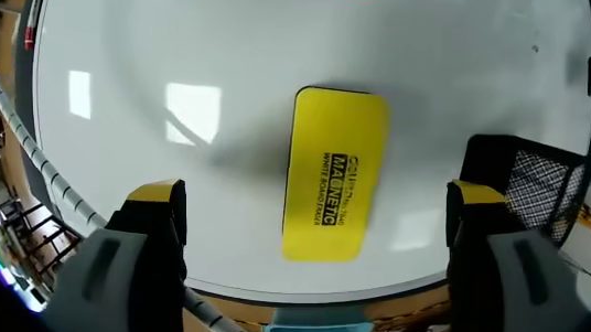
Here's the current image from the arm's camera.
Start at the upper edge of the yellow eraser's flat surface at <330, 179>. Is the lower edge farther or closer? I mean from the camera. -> Farther
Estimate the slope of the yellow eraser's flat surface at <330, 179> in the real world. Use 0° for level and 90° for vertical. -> 2 degrees
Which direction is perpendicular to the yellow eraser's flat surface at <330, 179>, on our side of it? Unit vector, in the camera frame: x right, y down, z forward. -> (-0.02, 0.34, -0.94)
